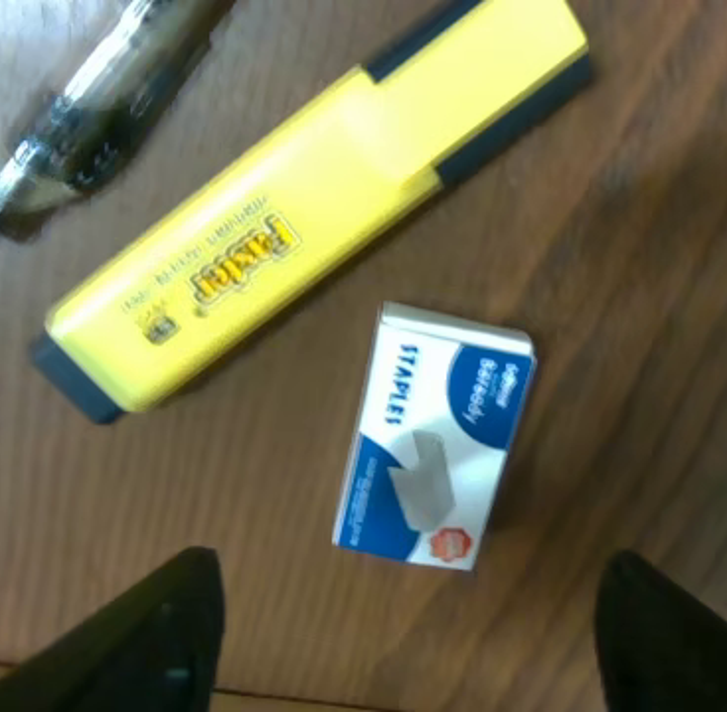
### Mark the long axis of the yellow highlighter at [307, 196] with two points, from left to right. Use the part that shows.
[56, 386] and [566, 5]

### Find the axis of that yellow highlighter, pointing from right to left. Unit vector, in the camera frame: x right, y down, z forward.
(-0.80, 0.55, 0.23)

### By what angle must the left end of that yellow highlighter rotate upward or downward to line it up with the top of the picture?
turn it 37° upward

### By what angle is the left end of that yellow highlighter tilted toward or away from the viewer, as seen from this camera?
11° away from the viewer

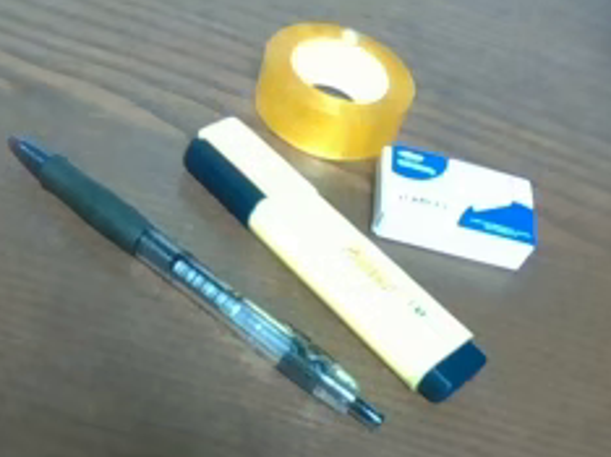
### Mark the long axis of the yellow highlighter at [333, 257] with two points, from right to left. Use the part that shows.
[464, 383] and [200, 130]

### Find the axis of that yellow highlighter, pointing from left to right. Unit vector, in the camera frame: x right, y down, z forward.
(0.69, 0.65, -0.33)

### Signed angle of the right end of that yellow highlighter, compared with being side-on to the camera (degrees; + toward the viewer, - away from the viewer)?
17

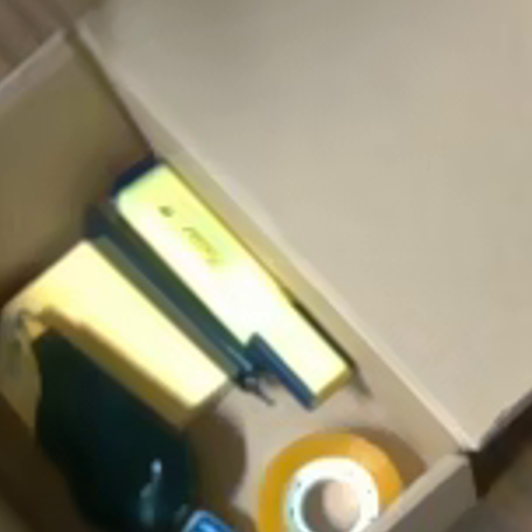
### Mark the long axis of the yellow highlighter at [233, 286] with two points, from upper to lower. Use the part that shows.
[129, 176] and [332, 391]

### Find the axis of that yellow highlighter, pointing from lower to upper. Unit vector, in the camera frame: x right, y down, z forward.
(-0.65, -0.68, 0.34)

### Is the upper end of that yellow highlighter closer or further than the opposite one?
further

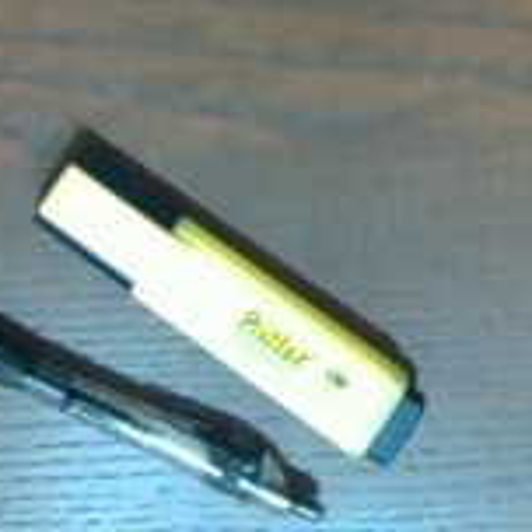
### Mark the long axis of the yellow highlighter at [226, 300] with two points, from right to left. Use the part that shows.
[406, 438] and [58, 171]

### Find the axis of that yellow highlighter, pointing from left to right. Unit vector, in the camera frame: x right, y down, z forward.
(0.80, 0.58, 0.16)

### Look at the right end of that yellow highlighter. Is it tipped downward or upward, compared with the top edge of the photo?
downward

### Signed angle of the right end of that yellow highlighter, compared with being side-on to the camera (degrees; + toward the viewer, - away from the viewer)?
-9

